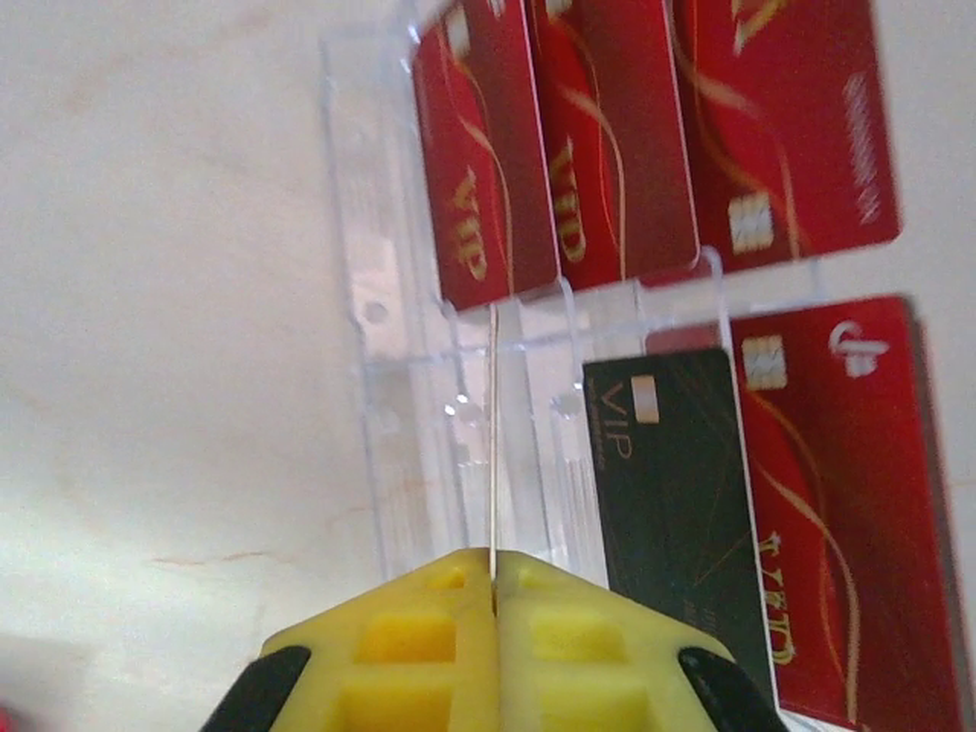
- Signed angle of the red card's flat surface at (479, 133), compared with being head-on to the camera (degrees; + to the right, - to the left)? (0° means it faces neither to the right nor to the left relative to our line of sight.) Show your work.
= Normal (right, down, forward): [-0.70, 0.14, -0.70]
Result: -46
